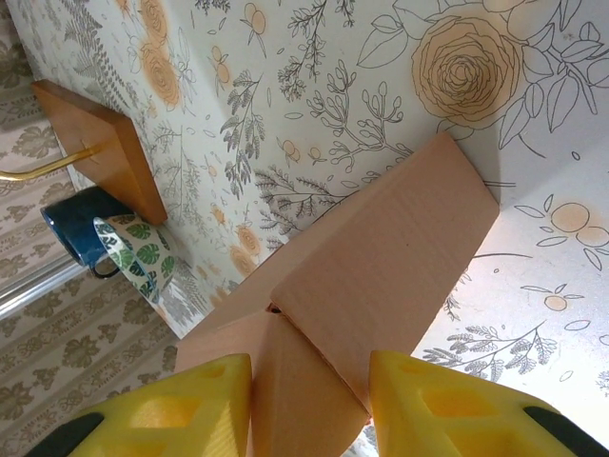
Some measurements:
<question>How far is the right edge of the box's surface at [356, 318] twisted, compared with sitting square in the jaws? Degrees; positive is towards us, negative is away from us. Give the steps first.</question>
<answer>Normal (right, down, forward): (0.52, -0.22, -0.83)
Line between the fingertips: (1.00, -0.02, -0.01)
Result: -32</answer>
